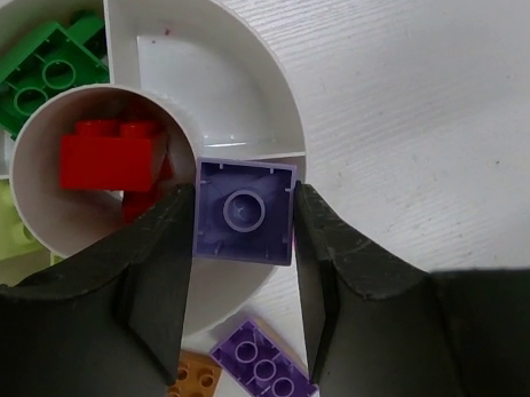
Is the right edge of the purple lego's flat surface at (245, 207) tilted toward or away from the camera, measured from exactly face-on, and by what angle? 4° toward.
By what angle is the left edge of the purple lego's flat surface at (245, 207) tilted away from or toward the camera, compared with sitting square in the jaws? 2° away.
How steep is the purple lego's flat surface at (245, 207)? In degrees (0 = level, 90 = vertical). 11°.
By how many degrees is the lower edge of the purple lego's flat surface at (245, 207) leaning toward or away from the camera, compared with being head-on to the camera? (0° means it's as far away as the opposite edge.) 6° away.
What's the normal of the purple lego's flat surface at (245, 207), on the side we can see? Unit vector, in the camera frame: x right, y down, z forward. [-0.02, 0.08, -1.00]
